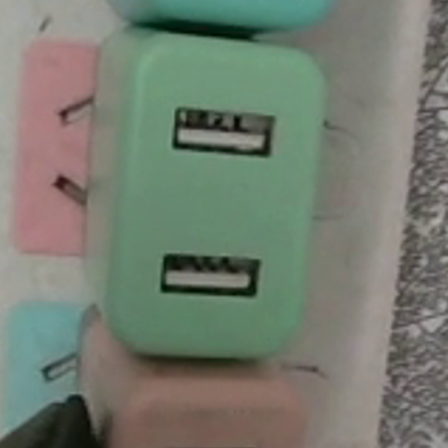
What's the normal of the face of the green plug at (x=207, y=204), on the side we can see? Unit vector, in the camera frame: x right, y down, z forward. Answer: [0.11, 0.19, -0.98]
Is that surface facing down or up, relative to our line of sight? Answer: down
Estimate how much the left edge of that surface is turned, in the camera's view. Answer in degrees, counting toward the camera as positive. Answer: 6
